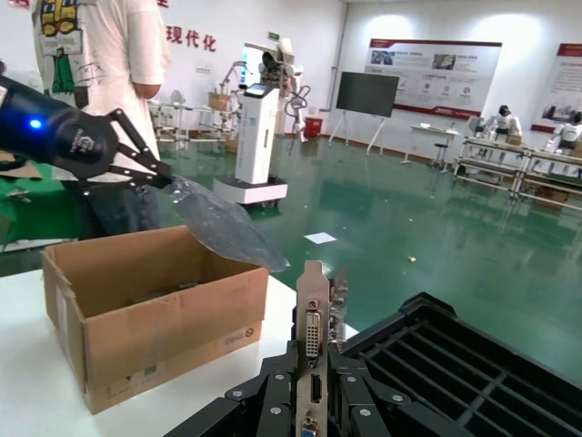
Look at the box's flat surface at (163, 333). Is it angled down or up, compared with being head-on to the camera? Down
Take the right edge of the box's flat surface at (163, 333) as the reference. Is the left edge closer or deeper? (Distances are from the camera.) Closer
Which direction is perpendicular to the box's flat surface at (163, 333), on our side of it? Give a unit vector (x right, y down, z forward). (0.67, 0.34, -0.66)
